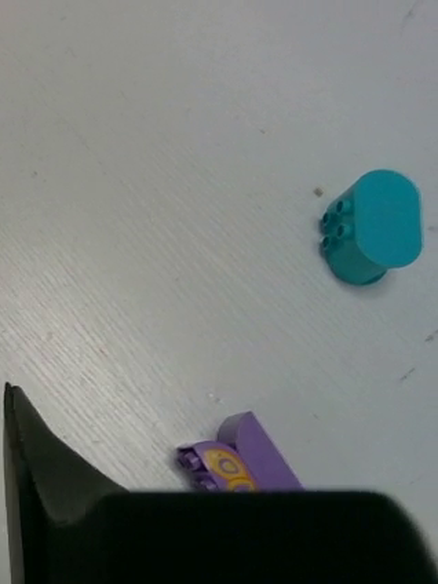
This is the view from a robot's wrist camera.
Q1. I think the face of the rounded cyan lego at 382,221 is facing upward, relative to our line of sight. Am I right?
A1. Yes

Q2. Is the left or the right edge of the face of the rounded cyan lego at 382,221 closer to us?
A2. The left edge

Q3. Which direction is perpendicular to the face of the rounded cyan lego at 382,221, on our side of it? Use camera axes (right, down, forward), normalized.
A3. [0.31, -0.31, -0.90]

